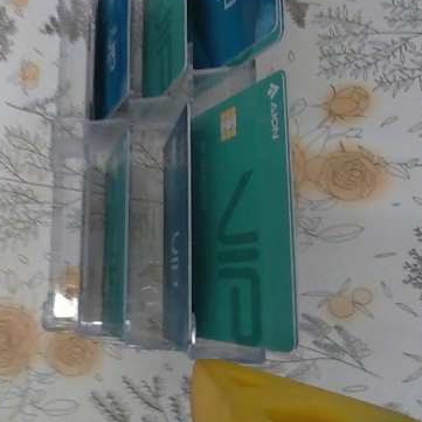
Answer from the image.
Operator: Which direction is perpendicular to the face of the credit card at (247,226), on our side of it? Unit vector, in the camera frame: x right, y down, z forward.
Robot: (-0.79, -0.10, -0.60)
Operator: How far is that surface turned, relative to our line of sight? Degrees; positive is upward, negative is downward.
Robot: 7
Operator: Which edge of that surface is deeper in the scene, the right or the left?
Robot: Left.
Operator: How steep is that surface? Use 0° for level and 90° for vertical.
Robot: 53°.
